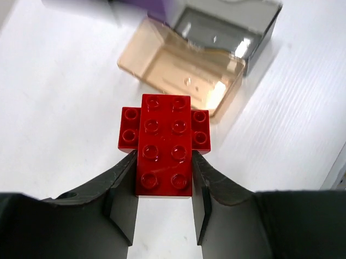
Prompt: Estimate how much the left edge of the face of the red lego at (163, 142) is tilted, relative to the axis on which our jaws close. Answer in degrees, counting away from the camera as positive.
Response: -1

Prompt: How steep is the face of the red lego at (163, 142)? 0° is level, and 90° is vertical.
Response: 22 deg

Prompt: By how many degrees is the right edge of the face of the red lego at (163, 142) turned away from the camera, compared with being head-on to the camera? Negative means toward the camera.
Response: -2

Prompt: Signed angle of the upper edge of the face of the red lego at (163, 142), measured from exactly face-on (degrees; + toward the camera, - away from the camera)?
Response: -20

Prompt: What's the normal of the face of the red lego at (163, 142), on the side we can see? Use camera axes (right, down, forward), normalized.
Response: (0.00, -0.40, -0.92)

